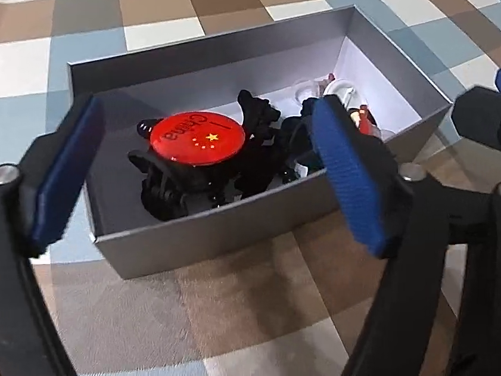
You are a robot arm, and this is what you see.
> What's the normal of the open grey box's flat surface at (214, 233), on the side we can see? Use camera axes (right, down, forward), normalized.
[0.40, 0.83, -0.38]
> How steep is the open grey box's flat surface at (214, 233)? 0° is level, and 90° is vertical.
89°
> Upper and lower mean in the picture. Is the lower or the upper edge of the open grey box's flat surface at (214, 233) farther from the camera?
Lower
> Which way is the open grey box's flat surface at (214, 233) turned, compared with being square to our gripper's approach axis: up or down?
Down
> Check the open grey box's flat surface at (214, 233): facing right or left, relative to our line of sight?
Right
